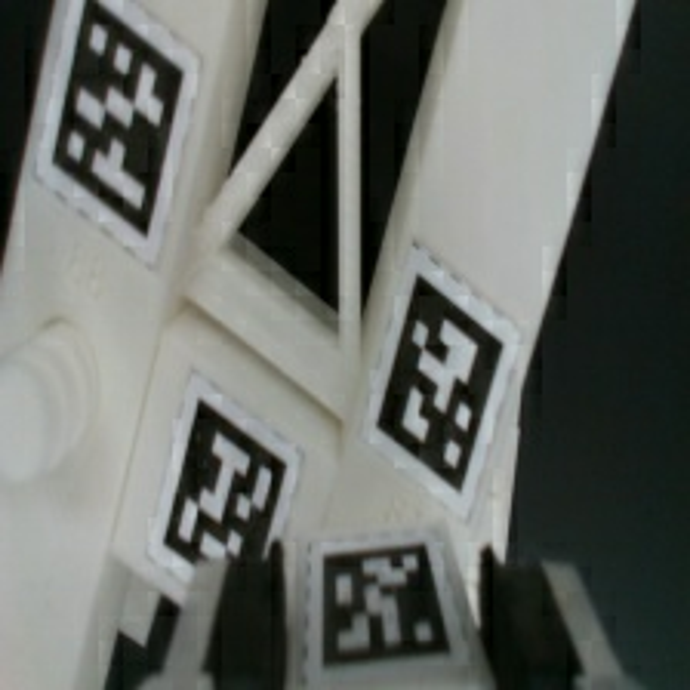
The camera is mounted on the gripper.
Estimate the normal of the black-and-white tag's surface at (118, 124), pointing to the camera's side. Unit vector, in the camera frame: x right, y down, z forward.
x=0.01, y=0.20, z=-0.98
